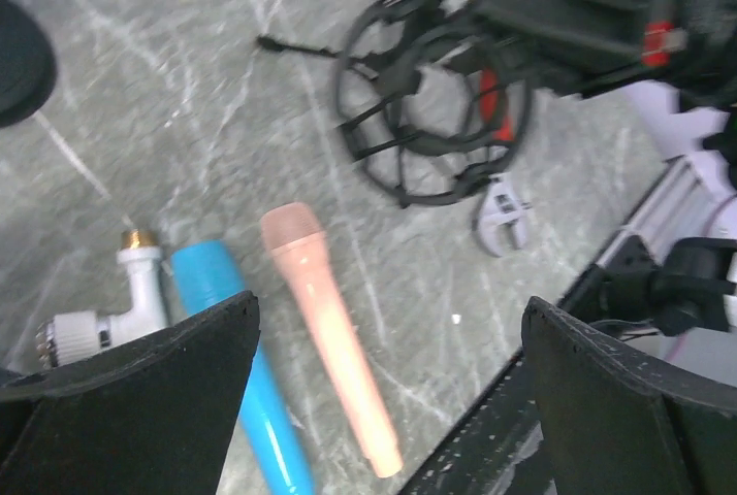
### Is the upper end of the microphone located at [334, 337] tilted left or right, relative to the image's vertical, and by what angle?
22° left

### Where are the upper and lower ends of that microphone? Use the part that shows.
[281, 207] and [392, 475]

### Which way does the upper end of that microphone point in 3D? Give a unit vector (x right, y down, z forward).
[-0.36, -0.93, -0.07]

